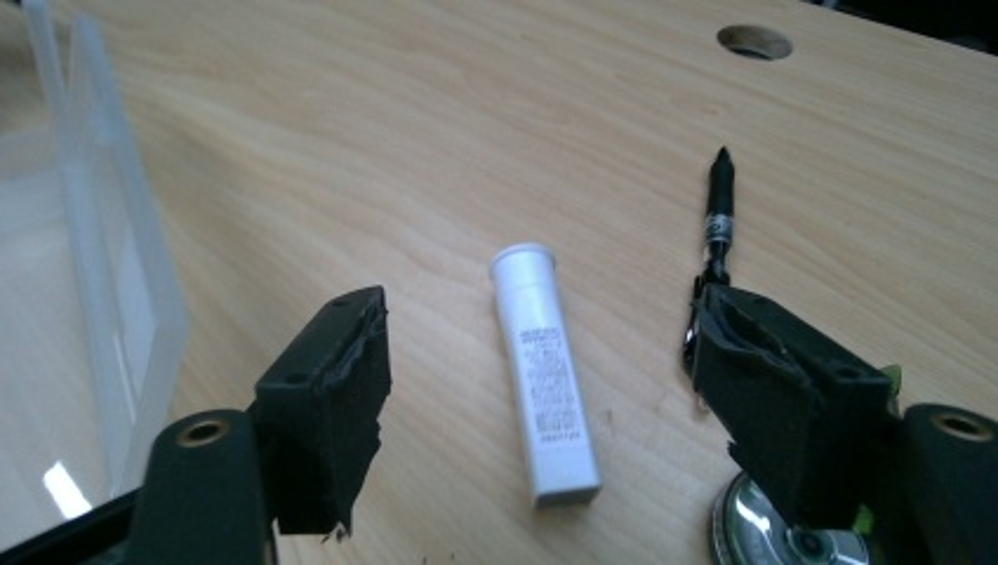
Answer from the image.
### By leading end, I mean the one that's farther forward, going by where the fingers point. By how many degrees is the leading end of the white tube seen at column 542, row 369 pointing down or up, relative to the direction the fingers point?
35 degrees up

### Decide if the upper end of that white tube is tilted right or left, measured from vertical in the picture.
Left

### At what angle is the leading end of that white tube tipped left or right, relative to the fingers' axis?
10 degrees left

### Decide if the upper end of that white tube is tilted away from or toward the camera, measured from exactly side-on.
Away

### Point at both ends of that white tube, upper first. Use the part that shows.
column 516, row 245 and column 569, row 503

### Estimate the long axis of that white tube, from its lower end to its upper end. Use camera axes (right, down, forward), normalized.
x=-0.14, y=-0.80, z=0.59

